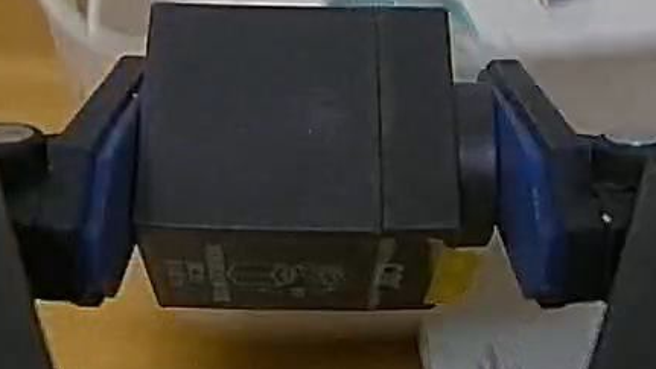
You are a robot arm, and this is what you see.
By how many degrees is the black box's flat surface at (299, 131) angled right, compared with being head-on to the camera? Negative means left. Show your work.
Normal (right, down, forward): x=0.03, y=-0.44, z=-0.90
Result: 1
